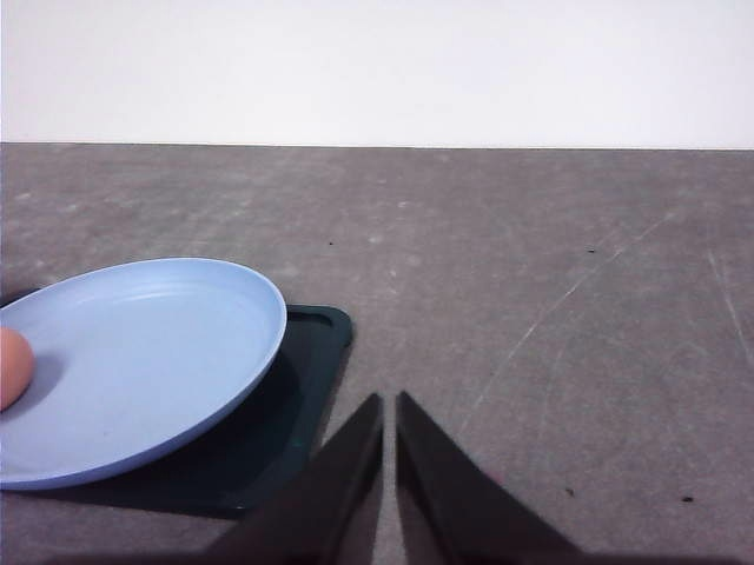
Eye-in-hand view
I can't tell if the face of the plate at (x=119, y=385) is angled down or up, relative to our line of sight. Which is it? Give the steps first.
Normal (right, down, forward): (-0.04, -0.84, -0.54)
Result: Up.
